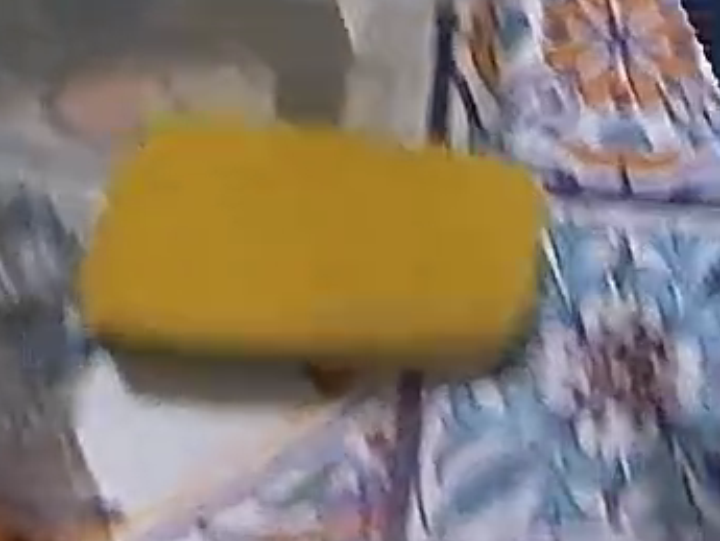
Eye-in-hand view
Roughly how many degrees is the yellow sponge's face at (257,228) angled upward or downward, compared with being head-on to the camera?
15° upward.
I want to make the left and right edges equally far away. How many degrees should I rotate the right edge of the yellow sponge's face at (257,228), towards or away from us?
0°.
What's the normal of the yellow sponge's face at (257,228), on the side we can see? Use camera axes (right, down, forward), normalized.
x=0.07, y=-0.23, z=-0.97
